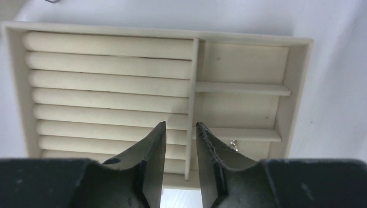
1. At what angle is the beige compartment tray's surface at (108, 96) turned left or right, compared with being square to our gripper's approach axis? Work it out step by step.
Normal (right, down, forward): (-0.03, 0.27, -0.96)
Fingers: (0.00, -0.77, 0.63)
Result: 2 deg left
